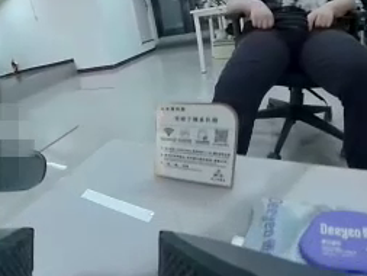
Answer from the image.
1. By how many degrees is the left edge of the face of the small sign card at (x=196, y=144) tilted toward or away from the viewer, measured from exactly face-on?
away by 12 degrees
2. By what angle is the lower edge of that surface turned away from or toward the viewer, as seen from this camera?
away by 10 degrees
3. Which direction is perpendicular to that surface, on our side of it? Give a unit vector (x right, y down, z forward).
x=-0.26, y=0.14, z=-0.96
